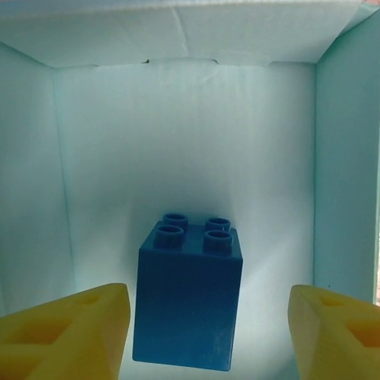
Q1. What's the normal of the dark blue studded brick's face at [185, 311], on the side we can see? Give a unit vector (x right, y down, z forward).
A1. [-0.07, 0.18, -0.98]

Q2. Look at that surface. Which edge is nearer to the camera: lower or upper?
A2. Upper

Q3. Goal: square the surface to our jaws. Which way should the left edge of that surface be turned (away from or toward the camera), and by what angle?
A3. 0°

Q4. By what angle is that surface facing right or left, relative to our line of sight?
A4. Left by 5°

